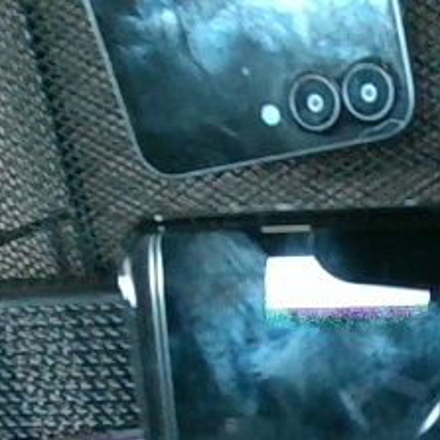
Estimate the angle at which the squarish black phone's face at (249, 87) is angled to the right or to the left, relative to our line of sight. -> 18 degrees to the left
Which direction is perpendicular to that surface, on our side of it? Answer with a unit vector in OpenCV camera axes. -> x=-0.34, y=0.18, z=-0.92
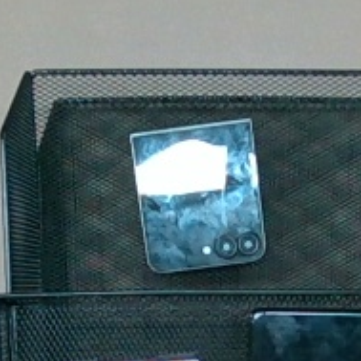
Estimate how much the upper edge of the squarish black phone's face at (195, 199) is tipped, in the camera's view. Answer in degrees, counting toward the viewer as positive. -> -5
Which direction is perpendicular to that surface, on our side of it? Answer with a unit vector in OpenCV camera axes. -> x=-0.03, y=-0.12, z=-0.99
